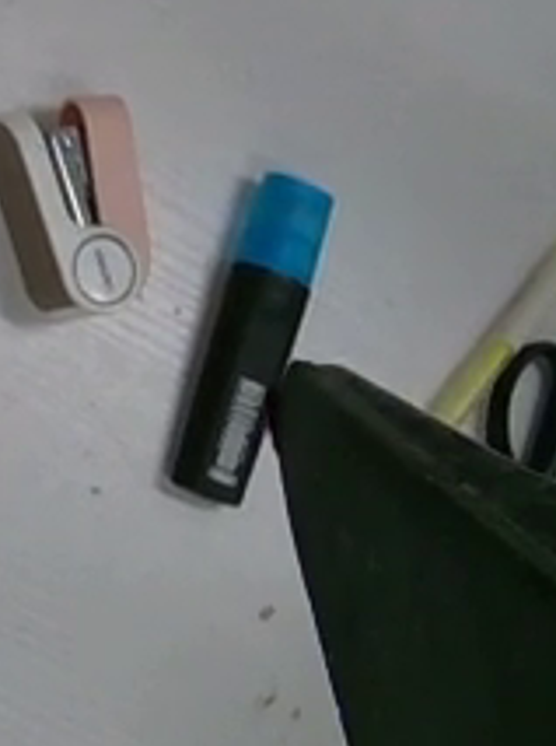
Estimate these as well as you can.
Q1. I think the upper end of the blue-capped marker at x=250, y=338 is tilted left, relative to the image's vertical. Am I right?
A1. Nope.

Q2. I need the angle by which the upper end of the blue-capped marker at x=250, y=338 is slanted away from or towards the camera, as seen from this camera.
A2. 12° away.

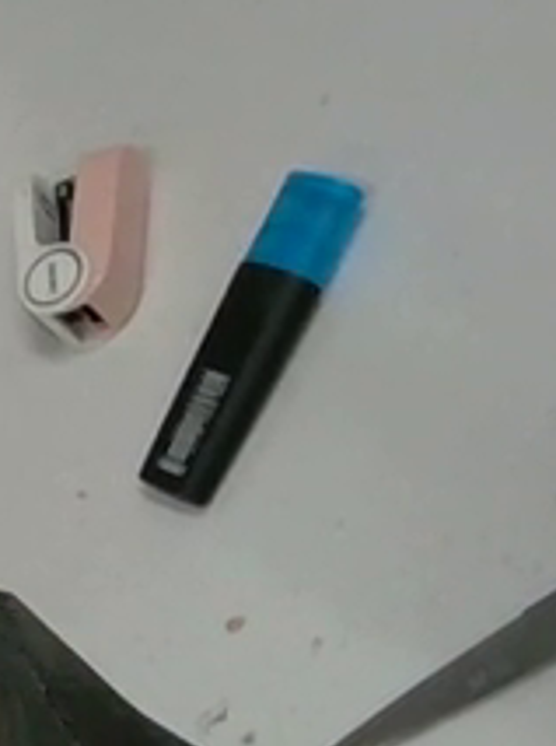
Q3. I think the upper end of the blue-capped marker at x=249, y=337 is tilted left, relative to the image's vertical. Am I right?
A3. Nope.

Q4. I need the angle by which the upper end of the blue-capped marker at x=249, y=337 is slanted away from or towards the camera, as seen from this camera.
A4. 12° away.

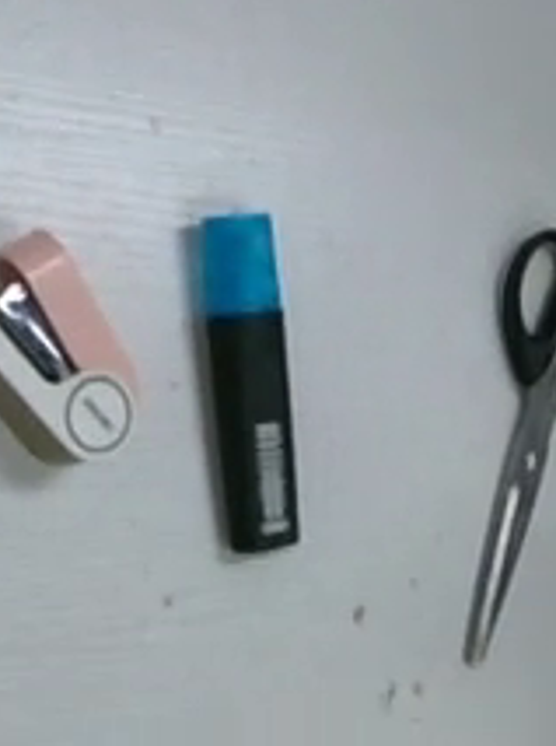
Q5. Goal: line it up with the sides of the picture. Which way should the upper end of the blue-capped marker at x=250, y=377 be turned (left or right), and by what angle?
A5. Turn it 6° right.

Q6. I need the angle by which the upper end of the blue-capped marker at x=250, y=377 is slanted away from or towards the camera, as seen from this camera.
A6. 2° towards.

